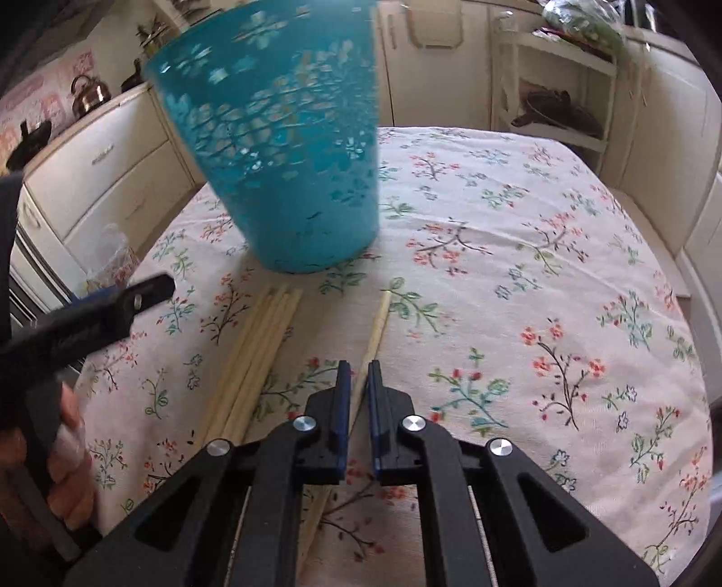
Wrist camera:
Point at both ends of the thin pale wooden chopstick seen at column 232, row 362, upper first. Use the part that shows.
column 270, row 286 and column 200, row 439

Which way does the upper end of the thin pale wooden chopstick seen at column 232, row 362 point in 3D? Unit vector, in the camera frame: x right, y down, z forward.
x=0.24, y=-0.77, z=0.59

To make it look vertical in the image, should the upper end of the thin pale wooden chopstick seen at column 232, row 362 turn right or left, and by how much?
turn it left by 25°

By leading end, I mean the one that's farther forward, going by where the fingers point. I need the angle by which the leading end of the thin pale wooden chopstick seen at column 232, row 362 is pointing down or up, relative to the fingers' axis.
up by 39°

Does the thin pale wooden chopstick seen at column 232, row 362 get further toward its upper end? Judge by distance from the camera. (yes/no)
yes

